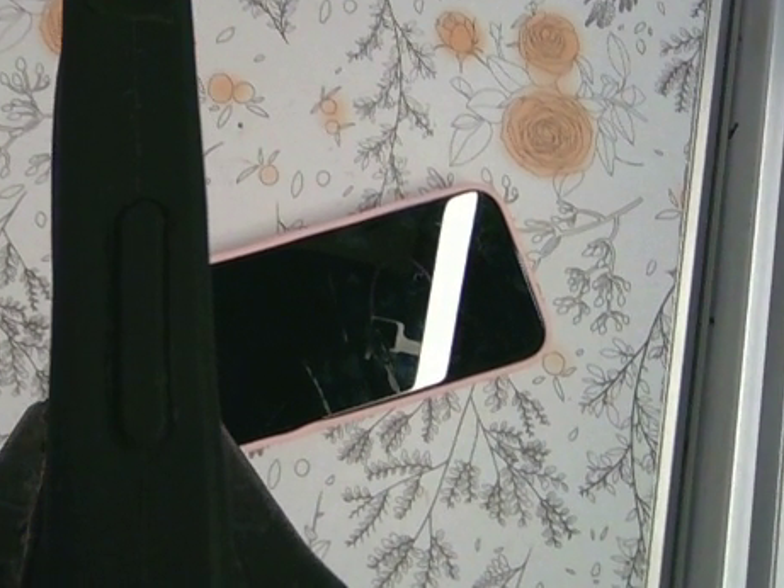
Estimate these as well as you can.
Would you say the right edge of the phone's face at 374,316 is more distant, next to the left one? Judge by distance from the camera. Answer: Yep.
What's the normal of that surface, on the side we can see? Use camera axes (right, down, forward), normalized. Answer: [0.34, -0.04, -0.94]
